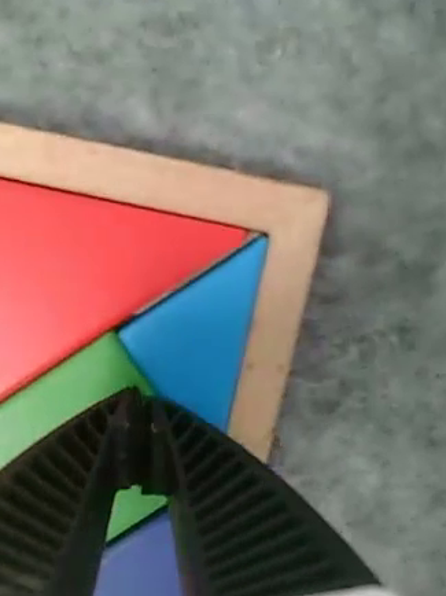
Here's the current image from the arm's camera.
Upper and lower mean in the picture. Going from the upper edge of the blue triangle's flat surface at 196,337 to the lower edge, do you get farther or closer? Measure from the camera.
farther

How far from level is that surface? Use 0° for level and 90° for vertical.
4 deg

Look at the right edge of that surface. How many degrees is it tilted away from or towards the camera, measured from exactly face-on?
3 deg away

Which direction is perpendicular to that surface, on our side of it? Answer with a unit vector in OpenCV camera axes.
[0.09, 0.20, -0.97]

